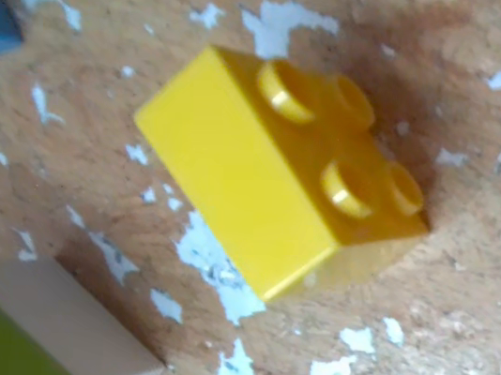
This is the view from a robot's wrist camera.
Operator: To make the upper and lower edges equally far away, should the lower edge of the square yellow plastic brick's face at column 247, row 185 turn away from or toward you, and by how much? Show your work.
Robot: Normal (right, down, forward): x=-0.61, y=0.04, z=-0.79
Result: turn it 3° toward me
